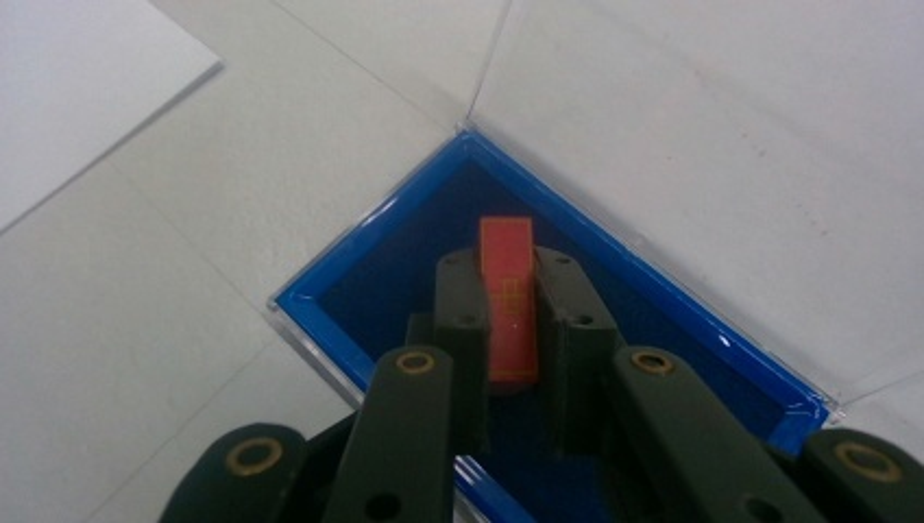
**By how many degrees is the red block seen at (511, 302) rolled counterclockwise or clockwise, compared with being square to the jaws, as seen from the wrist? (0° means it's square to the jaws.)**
2° counterclockwise

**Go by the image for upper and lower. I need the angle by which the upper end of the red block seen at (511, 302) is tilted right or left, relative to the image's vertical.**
4° left

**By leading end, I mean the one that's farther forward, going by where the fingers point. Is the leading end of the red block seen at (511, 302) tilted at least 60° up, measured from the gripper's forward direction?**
no

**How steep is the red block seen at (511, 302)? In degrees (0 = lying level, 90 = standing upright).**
4°

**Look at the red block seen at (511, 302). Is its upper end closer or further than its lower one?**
further

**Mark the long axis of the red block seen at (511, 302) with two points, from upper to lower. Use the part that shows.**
(505, 217) and (518, 391)

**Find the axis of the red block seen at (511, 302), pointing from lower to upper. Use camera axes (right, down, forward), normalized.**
x=-0.03, y=-0.91, z=0.41

